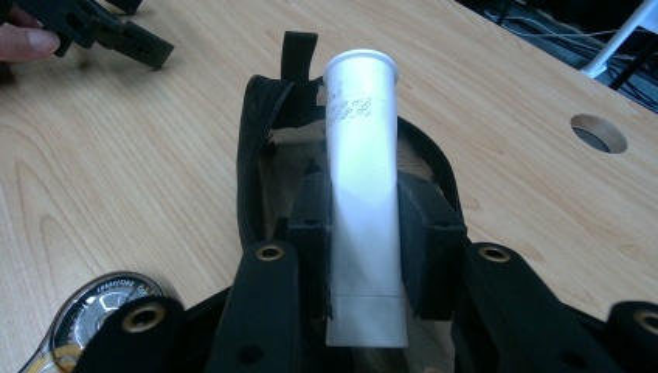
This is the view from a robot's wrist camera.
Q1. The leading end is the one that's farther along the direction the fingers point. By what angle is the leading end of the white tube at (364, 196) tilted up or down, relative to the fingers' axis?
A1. Up by 55°.

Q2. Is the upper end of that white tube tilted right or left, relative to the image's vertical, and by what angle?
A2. Left by 1°.

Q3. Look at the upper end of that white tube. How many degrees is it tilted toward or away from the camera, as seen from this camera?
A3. Away from the camera by 18°.

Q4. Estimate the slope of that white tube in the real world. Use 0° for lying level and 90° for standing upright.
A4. 19°.

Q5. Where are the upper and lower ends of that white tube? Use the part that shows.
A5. (361, 49) and (366, 346)

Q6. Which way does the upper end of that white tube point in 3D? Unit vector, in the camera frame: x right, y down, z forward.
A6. x=0.01, y=-0.96, z=0.29

